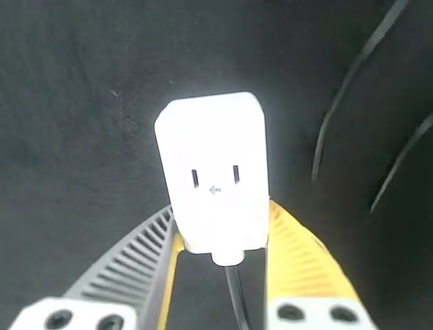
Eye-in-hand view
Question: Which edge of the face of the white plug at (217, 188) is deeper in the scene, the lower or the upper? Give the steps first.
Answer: Normal (right, down, forward): [-0.01, 0.41, -0.91]
Result: Lower.

